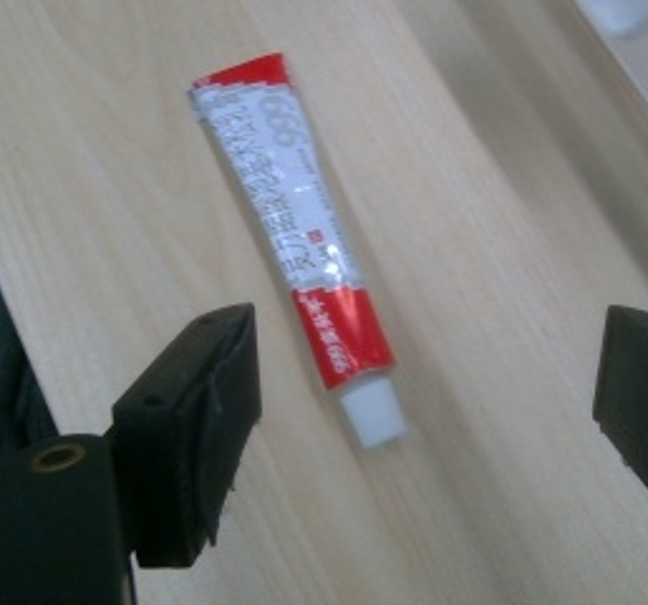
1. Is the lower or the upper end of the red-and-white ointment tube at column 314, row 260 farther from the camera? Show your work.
Ends: upper column 236, row 66; lower column 388, row 440
Axis, lower to upper (right, down, forward): (-0.36, -0.90, 0.23)
Result: Upper
